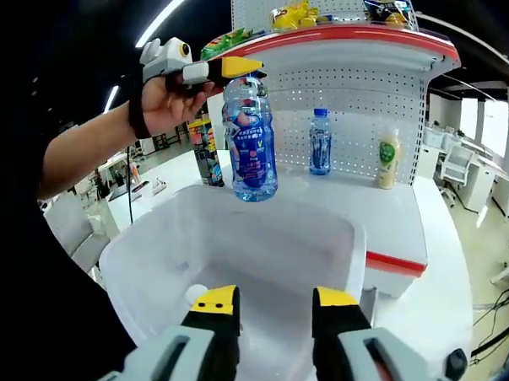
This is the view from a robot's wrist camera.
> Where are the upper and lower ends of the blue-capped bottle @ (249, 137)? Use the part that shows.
(241, 74) and (260, 201)
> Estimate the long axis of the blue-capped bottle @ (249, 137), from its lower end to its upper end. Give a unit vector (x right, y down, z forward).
(-0.17, -0.93, -0.33)
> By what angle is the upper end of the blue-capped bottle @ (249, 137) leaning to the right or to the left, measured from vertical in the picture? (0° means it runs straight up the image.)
8 degrees left.
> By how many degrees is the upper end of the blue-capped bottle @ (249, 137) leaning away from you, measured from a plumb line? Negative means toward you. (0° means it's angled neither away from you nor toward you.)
7
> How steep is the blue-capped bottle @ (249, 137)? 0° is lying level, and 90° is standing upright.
83 degrees.
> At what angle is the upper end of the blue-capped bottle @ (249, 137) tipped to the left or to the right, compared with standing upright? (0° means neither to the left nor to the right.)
1 degree left.
